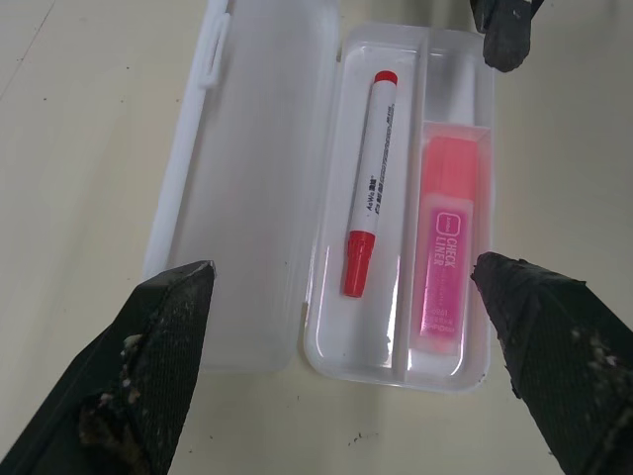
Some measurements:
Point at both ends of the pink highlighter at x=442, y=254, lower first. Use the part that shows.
x=433, y=372 and x=450, y=136

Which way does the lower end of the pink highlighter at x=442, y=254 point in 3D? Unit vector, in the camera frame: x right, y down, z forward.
x=-0.14, y=0.96, z=-0.24

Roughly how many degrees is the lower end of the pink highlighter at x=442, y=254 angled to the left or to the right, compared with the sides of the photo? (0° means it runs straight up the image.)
4° left.

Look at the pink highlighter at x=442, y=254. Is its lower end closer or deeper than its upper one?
Closer.

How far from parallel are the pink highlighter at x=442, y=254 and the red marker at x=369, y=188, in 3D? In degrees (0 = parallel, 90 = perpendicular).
1°.

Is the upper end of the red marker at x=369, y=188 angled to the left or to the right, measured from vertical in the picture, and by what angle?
8° right.

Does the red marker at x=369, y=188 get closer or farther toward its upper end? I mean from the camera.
Farther.

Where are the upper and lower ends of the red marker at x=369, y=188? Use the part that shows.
x=386, y=70 and x=354, y=297

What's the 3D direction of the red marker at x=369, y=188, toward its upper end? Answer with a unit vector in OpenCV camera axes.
x=0.16, y=-0.96, z=0.24

